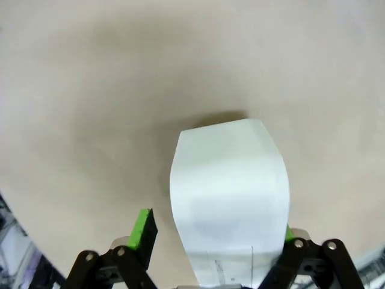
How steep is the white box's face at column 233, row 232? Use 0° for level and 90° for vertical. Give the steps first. Normal (right, down, forward): [-0.06, 0.37, -0.93]
Up: [0.06, 0.45, -0.89]
Result: 9 deg.
